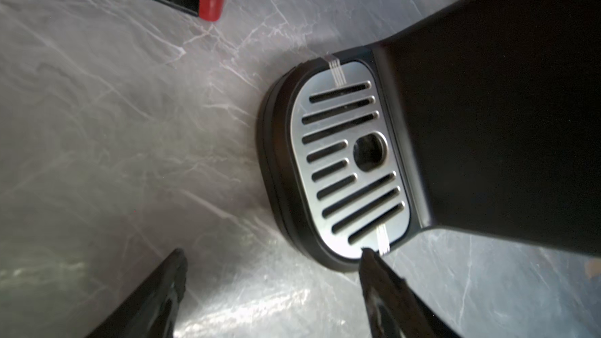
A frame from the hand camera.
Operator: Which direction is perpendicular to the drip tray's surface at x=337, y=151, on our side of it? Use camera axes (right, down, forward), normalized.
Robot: [0.51, -0.01, -0.86]
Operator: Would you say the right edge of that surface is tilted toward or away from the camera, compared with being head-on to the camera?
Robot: away from the camera
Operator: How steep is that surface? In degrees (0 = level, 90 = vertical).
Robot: 1°
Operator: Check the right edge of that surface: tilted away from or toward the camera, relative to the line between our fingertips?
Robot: away from the camera
